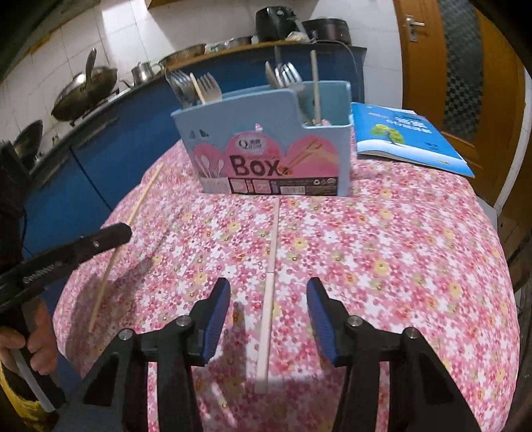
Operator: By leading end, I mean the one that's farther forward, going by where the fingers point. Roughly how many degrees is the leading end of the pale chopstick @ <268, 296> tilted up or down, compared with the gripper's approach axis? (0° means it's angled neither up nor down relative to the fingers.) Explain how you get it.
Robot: Ends: upper <277, 197>; lower <259, 393>
Axis, lower to upper (right, down, forward): x=0.09, y=-0.73, z=0.67
Fingers: x=0.00, y=-0.18, z=0.98
Result: 37 degrees up
